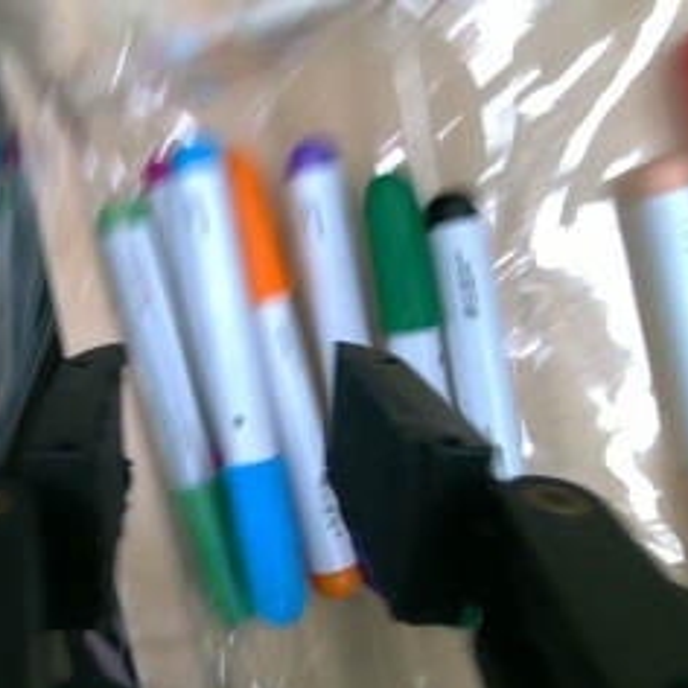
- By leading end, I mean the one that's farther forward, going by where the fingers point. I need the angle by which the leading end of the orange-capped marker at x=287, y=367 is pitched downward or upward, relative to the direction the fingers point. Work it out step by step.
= Ends: upper x=239, y=147; lower x=336, y=597
Axis, lower to upper (right, down, forward): [-0.21, -0.98, -0.04]
Fingers: [-0.25, -0.30, 0.92]
Result: 72° upward
